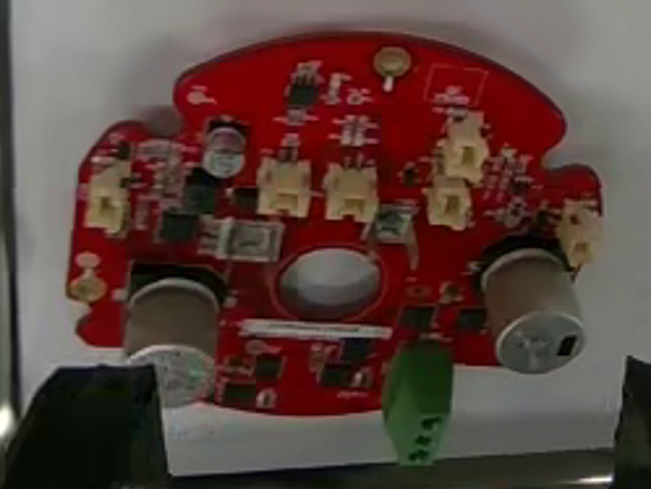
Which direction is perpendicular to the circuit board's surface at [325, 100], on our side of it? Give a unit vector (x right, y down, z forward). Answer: x=0.07, y=0.72, z=-0.69
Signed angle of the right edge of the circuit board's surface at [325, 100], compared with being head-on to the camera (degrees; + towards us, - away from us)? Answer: -5
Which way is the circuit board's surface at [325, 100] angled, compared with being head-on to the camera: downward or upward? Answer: Down
